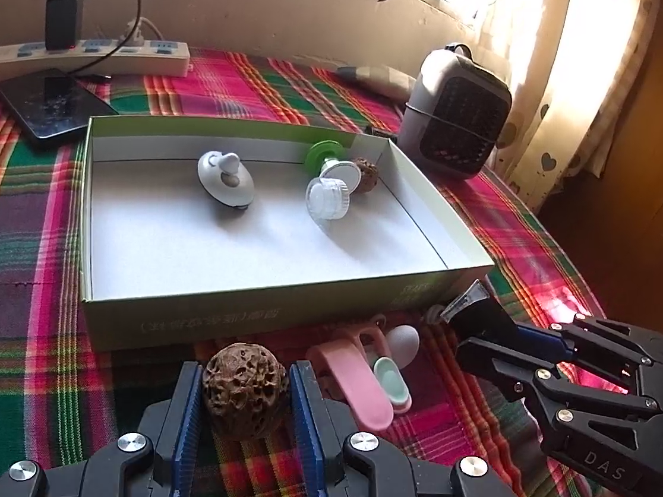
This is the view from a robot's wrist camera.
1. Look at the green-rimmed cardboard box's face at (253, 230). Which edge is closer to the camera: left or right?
Left.
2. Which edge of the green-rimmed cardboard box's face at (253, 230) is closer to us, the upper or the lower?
Lower.
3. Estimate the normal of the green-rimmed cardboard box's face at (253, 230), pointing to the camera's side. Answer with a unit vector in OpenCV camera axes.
(0.39, -0.68, -0.62)
